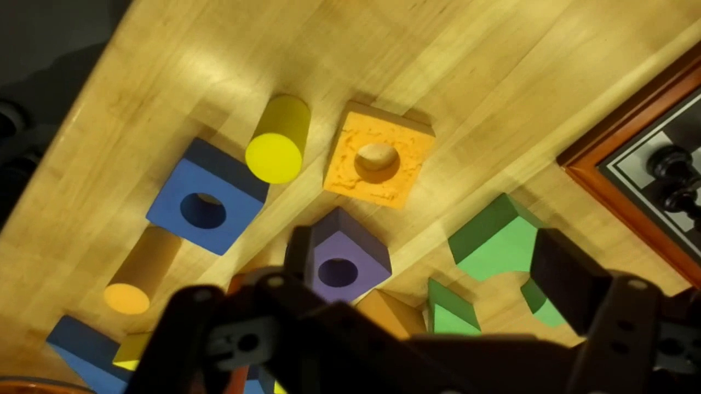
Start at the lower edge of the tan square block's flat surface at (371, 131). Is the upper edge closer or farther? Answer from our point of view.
closer
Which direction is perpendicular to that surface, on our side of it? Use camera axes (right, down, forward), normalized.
(0.02, 0.54, -0.84)
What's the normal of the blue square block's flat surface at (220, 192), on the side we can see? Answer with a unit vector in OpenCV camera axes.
(0.01, 0.56, -0.83)
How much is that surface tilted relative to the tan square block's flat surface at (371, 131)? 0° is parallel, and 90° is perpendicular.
2 deg
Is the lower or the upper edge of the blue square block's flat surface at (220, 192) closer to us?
upper
